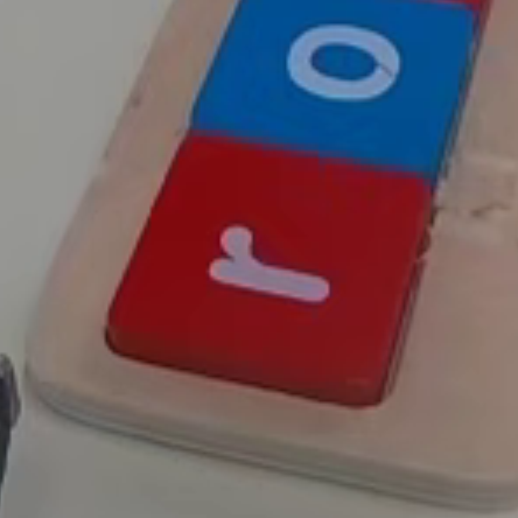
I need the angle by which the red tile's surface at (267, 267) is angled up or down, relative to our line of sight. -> up by 34°
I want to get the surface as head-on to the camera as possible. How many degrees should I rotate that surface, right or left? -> turn it right by 2°
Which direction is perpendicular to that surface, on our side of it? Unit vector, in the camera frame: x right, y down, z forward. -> x=-0.03, y=-0.57, z=-0.82
